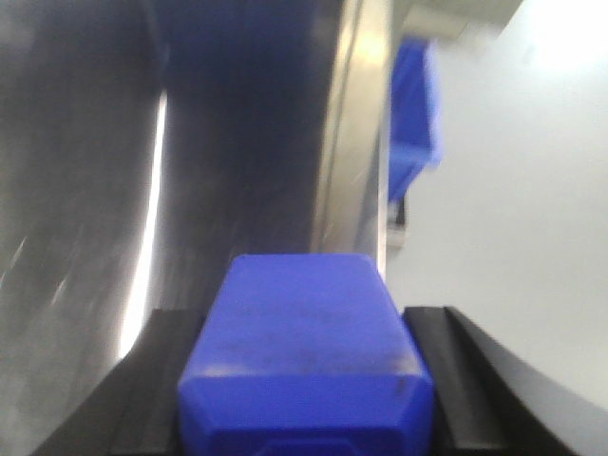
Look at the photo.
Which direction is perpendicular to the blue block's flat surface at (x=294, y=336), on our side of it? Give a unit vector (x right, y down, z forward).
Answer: [-0.03, -0.95, -0.32]
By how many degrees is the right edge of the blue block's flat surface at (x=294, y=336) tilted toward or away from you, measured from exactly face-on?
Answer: Toward by 5 degrees
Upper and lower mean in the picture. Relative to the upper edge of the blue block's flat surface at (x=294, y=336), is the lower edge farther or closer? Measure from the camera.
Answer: Closer
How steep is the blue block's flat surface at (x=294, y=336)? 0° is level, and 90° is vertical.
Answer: 39 degrees
